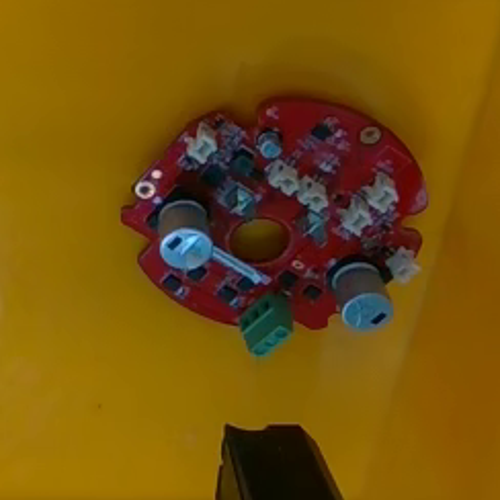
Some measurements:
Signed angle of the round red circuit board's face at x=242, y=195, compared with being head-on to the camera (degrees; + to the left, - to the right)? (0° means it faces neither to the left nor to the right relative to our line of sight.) -9
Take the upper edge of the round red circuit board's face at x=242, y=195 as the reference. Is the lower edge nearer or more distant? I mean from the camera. more distant
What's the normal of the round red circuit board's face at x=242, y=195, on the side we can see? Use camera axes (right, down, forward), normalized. [0.13, 0.65, -0.75]
